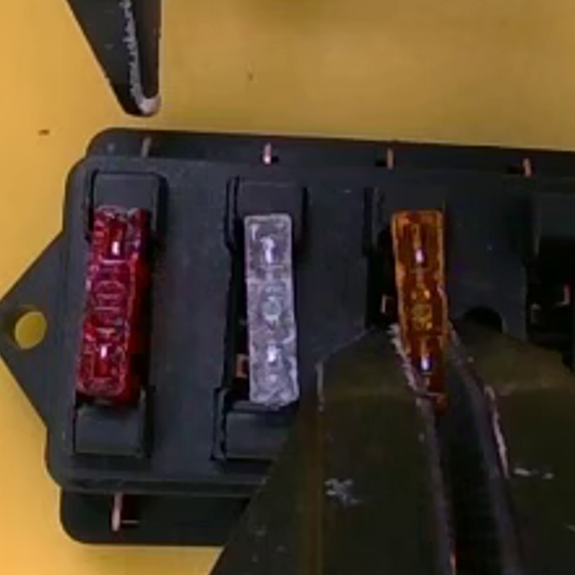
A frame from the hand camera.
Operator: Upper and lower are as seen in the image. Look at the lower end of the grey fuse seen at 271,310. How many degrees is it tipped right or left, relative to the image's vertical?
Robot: 2° right
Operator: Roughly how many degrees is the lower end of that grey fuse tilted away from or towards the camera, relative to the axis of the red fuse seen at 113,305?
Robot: 1° away
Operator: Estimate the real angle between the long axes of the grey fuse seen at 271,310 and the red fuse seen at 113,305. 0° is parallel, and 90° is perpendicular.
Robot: 5°
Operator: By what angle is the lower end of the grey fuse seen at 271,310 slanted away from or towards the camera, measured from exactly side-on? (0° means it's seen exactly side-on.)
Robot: 4° towards
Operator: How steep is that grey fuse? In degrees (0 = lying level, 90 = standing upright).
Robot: 4°
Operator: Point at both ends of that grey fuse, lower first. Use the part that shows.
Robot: 274,407 and 267,214
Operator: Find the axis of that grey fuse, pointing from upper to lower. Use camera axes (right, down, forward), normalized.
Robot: (0.04, 0.99, -0.10)
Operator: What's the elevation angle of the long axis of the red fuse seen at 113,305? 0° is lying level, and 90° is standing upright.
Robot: 3°
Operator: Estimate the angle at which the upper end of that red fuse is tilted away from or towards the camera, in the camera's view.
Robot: 5° away
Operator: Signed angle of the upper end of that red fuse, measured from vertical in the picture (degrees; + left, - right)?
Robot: -4
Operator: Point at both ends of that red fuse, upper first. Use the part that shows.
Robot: 120,207 and 107,404
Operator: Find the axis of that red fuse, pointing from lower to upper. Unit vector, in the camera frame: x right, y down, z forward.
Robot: (0.04, -0.99, 0.12)
